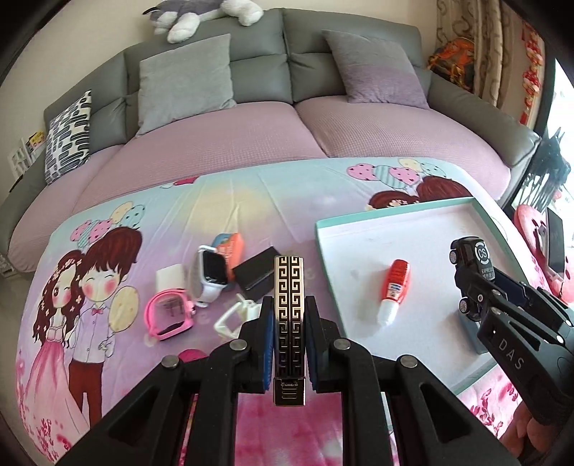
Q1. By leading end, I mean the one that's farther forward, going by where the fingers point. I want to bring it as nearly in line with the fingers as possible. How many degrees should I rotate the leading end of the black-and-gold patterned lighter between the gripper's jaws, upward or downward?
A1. turn it down by 55°

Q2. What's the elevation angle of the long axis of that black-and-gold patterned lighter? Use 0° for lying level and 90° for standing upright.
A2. 17°

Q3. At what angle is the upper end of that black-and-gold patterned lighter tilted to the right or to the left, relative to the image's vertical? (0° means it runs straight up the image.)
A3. left by 1°

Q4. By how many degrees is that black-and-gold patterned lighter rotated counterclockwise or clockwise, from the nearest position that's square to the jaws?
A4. CCW by 1°

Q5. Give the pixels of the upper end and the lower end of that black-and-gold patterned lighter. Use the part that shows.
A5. (287, 255) and (289, 405)

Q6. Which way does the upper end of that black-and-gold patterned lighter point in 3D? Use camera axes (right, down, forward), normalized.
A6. x=-0.01, y=-0.92, z=0.40

